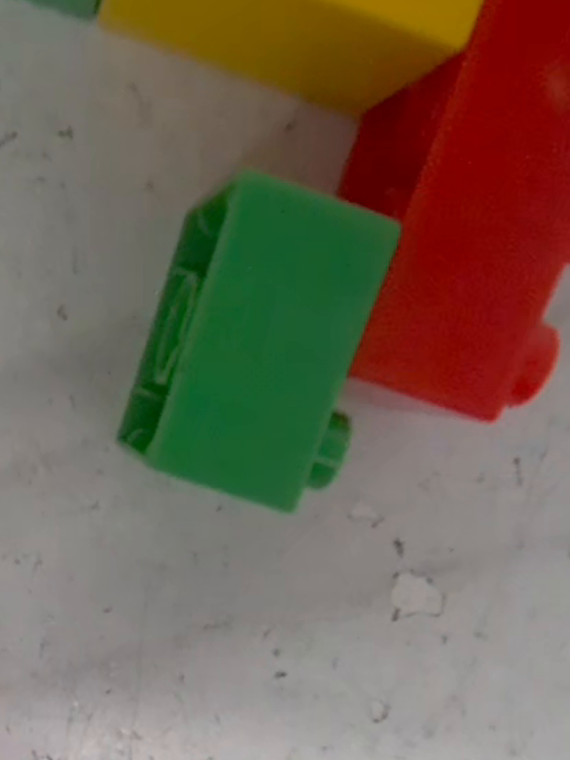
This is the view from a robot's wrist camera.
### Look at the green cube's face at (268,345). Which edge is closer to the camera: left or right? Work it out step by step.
Normal (right, down, forward): [0.25, 0.02, -0.97]
Result: left

